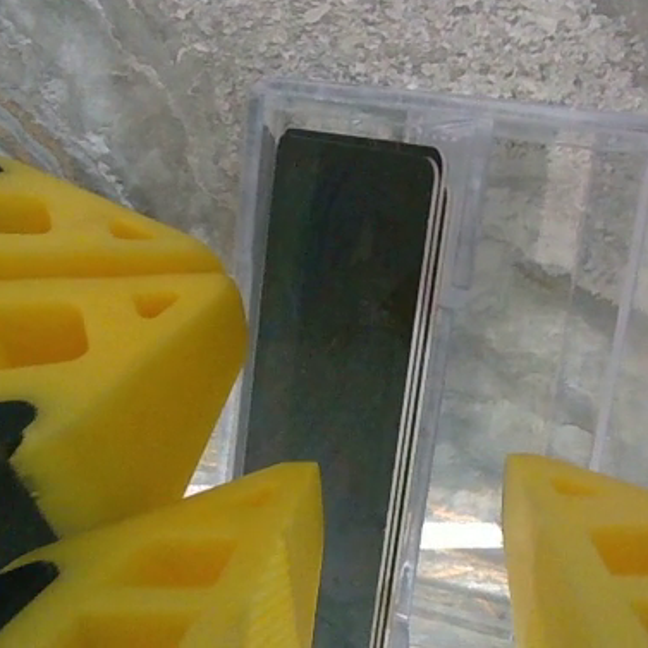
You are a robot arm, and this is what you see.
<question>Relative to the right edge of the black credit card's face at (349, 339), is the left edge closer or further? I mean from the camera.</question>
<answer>Further.</answer>
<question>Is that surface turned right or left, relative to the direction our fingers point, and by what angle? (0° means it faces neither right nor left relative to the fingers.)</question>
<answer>13° left.</answer>
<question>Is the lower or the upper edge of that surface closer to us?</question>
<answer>The upper edge.</answer>
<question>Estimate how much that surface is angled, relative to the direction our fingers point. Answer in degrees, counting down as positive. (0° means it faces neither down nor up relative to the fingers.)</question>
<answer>-16</answer>
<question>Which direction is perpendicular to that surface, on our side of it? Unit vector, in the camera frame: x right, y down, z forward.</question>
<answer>x=-0.33, y=0.29, z=-0.90</answer>
